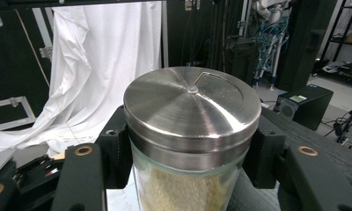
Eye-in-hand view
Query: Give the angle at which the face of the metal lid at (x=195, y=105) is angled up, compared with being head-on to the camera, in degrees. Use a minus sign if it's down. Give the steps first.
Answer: Normal (right, down, forward): x=0.05, y=-0.82, z=-0.58
Result: 55
